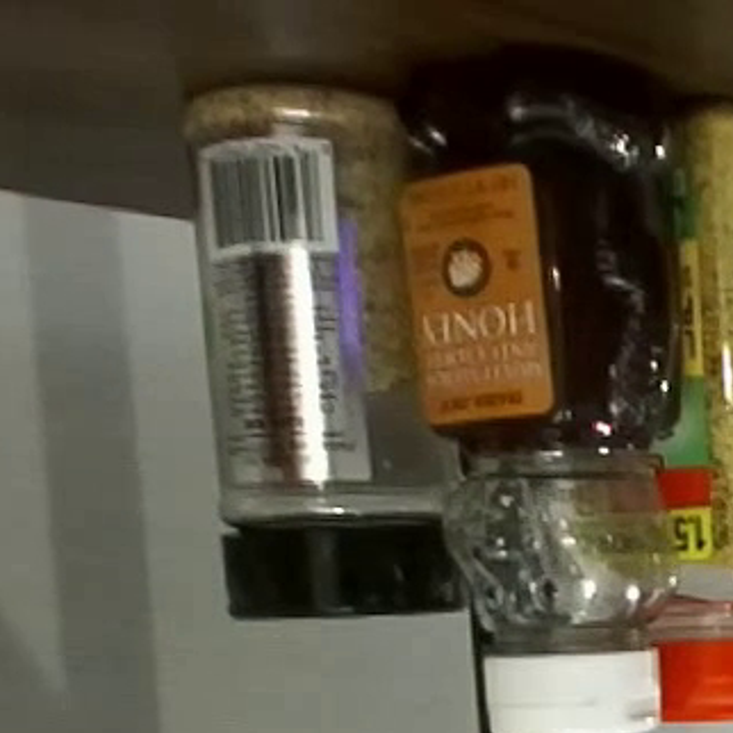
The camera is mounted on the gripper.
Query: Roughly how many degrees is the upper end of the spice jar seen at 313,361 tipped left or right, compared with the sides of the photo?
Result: 7 deg left.
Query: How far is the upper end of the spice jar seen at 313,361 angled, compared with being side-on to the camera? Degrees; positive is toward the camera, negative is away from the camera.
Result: -4
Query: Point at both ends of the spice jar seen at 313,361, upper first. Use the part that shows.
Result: 276,84 and 346,616
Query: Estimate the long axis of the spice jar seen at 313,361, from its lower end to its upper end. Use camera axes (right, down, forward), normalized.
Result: x=-0.08, y=-1.00, z=0.06
